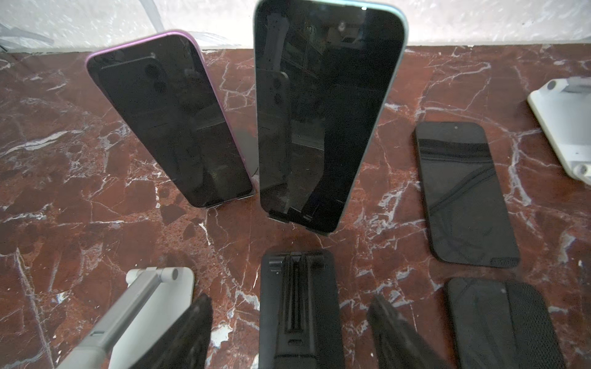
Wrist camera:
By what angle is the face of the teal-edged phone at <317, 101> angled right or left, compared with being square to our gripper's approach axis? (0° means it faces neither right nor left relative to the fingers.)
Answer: 20° left
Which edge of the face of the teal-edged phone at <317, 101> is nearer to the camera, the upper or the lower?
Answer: the upper edge
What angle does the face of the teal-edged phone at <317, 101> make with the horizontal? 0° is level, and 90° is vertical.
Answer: 67°
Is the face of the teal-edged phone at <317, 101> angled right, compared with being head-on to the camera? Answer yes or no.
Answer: no
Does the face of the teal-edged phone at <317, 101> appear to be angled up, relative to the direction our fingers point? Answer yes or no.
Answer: no
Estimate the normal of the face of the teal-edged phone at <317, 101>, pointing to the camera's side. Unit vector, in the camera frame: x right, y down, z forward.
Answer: x=-0.30, y=0.64, z=-0.71
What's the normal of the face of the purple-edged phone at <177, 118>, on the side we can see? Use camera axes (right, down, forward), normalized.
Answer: x=0.23, y=0.70, z=-0.68
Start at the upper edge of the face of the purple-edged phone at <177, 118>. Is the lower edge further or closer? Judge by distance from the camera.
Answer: further
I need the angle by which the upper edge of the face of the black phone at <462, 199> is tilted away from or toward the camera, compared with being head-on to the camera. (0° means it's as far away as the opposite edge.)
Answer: 23° away from the camera
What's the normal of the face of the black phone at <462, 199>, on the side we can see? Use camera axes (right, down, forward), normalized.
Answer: x=-0.08, y=-0.39, z=-0.92
